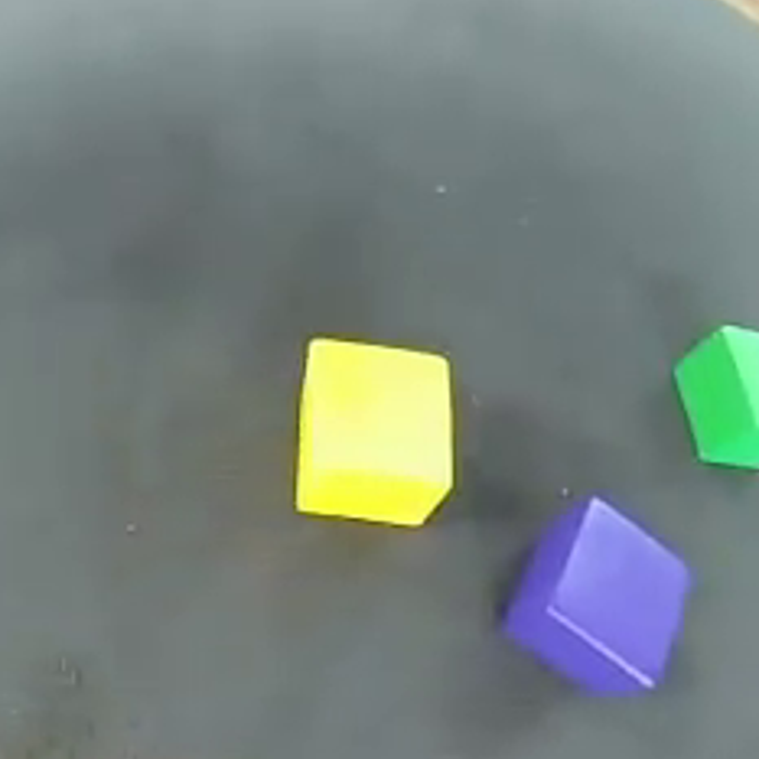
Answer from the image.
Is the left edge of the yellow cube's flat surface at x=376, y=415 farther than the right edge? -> Nope
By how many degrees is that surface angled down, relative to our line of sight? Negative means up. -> -25
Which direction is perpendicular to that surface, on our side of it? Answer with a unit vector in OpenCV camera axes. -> [0.18, -0.46, -0.87]
